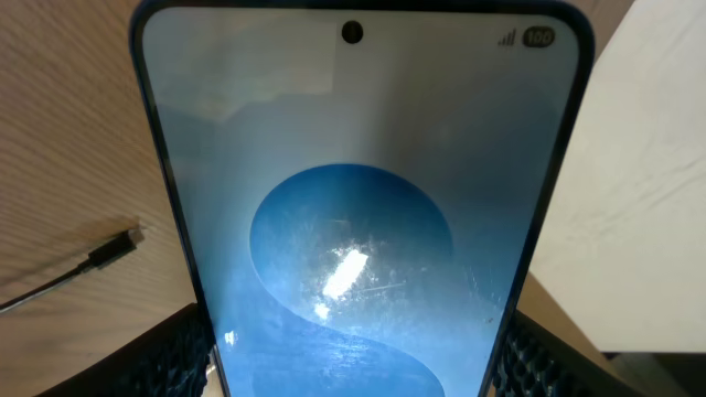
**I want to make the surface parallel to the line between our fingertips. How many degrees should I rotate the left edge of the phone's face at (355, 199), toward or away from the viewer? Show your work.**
Normal (right, down, forward): [-0.06, 0.43, -0.90]
Line between the fingertips: [1.00, 0.01, -0.01]
Result: turn it 3° toward the viewer

